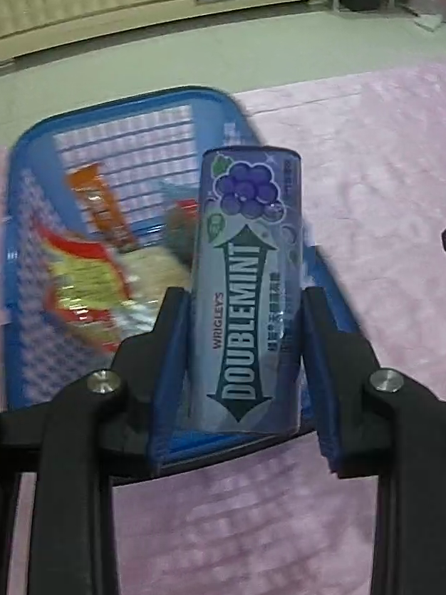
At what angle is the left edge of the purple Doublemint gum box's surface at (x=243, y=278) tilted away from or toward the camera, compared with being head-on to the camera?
2 degrees away from the camera.
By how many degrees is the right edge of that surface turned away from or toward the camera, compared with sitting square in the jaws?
3 degrees toward the camera.
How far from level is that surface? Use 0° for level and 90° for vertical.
20 degrees.
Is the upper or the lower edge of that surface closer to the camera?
The lower edge.
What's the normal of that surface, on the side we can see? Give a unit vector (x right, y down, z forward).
(-0.08, -0.17, -0.98)
